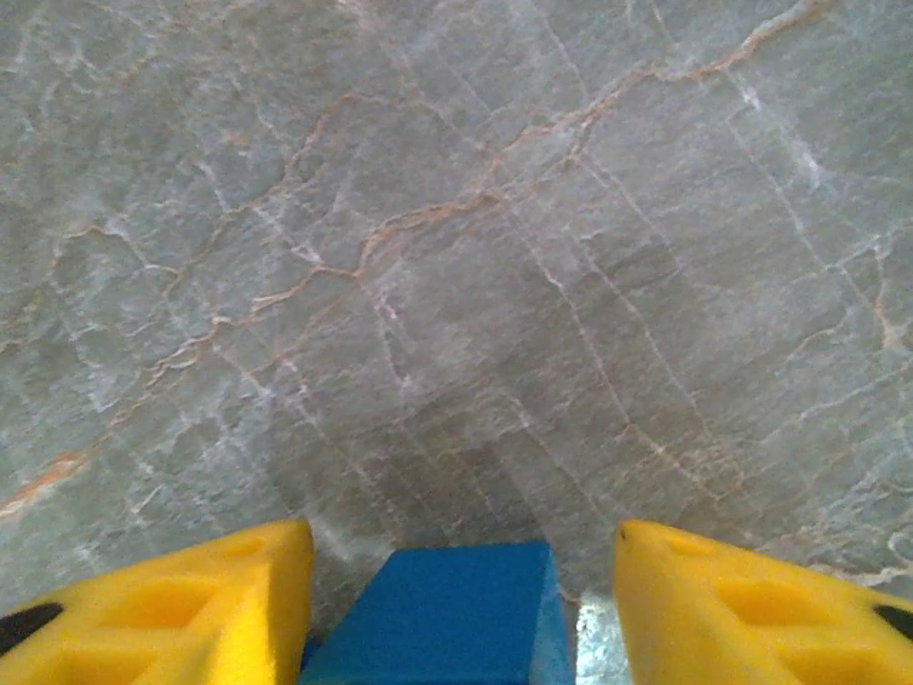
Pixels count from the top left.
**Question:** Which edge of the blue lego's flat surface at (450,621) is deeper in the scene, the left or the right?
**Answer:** Left.

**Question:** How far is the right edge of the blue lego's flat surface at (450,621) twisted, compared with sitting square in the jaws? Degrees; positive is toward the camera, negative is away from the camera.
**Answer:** 9

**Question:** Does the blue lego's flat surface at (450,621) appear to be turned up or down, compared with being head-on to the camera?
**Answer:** Up.

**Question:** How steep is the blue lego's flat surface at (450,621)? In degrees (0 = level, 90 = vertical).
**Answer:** 90°.

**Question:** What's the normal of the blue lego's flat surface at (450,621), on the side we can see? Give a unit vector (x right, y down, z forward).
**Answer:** [-0.15, -0.99, -0.04]

